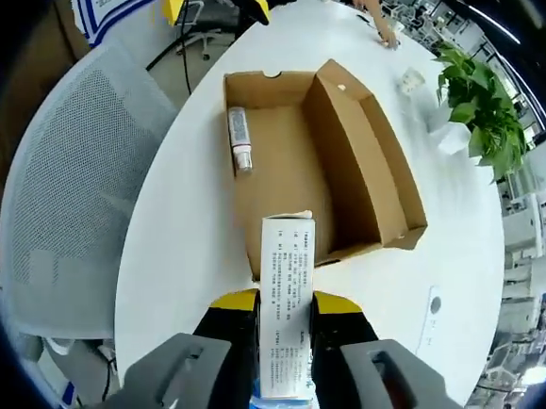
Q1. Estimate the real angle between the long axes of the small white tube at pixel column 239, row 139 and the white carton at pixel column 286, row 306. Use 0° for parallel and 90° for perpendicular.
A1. 16 deg

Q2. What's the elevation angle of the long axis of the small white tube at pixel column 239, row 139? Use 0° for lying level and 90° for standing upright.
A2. 4 deg

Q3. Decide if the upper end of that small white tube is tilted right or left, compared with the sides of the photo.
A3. left

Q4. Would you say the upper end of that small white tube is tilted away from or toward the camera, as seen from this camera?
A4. away

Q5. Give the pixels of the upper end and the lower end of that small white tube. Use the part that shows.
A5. column 234, row 106 and column 245, row 171

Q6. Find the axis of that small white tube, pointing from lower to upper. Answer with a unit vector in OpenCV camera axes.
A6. x=-0.22, y=-0.96, z=0.19

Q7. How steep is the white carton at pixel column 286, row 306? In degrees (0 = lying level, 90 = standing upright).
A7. 2 deg

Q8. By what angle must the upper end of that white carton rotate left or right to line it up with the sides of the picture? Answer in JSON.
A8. {"turn": "left", "degrees": 2}

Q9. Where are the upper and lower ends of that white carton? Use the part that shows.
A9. column 288, row 210 and column 283, row 399

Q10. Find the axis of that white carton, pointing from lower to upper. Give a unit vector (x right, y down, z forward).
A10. x=0.04, y=-0.97, z=0.25

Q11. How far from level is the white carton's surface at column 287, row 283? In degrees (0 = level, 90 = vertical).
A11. 8 deg

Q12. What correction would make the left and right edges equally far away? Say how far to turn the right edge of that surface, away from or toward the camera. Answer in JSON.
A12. {"turn": "toward", "degrees": 4}

